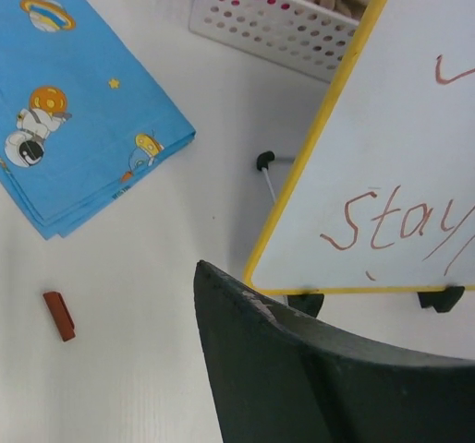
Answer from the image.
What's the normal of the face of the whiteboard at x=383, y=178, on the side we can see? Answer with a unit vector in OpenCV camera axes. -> (0.42, 0.59, -0.69)
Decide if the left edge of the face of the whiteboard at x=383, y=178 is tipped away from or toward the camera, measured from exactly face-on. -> toward the camera
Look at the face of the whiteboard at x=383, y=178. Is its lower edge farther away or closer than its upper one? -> farther away
